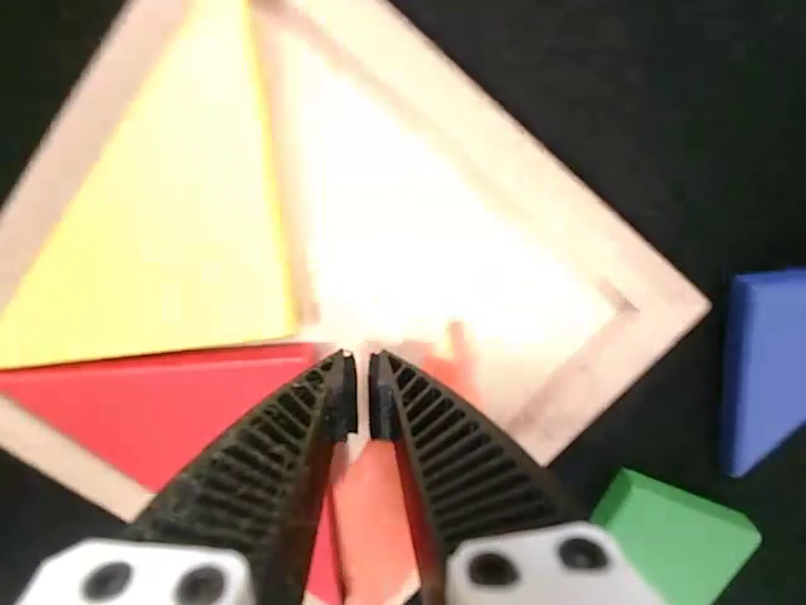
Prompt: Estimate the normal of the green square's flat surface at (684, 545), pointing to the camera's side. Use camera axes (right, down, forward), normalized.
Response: [-0.04, 0.30, -0.95]

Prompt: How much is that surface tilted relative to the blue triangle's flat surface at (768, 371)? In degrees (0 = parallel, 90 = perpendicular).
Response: 5°

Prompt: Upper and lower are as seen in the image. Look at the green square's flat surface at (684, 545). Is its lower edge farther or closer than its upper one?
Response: farther

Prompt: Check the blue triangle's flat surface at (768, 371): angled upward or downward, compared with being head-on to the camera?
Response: downward

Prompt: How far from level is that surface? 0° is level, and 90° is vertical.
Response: 1°

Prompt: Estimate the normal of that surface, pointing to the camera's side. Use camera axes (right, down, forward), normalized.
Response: [0.06, 0.31, -0.95]

